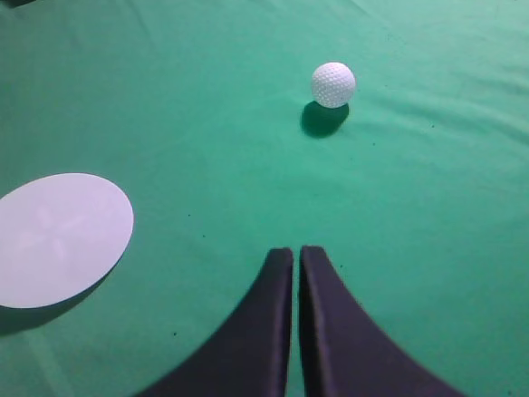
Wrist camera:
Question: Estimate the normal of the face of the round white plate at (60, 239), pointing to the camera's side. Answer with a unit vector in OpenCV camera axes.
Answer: [-0.04, -0.58, -0.82]

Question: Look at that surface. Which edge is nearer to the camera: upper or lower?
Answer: The lower edge.

